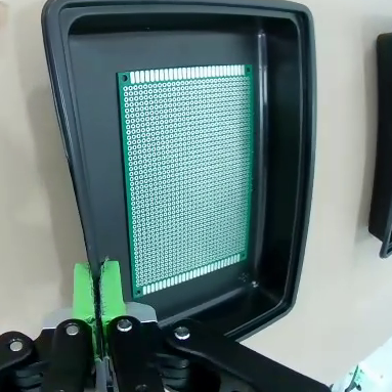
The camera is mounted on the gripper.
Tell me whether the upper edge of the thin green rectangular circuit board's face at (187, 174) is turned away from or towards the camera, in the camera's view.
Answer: Towards.
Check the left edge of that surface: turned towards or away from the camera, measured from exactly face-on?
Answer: Towards.
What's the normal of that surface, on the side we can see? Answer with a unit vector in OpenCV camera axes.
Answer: x=0.53, y=0.31, z=-0.79
